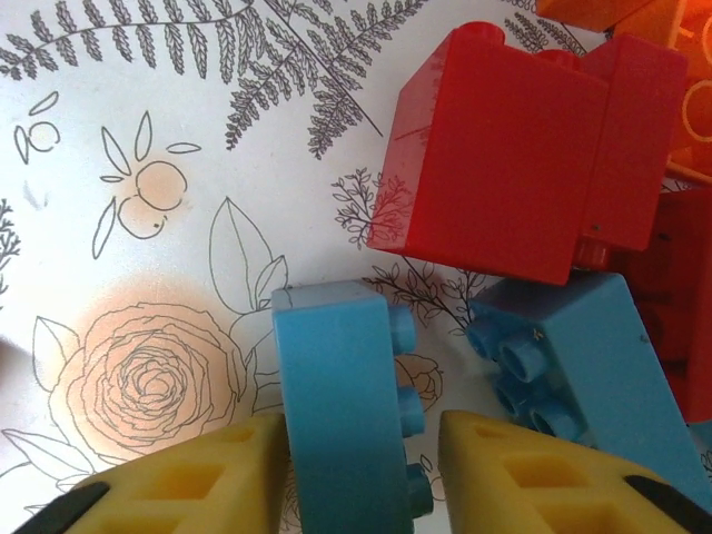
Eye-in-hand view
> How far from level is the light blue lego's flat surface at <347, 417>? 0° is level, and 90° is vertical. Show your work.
Normal (right, down, forward): x=0.14, y=0.07, z=-0.99
Up: x=0.19, y=0.06, z=-0.98
Result: 3 degrees
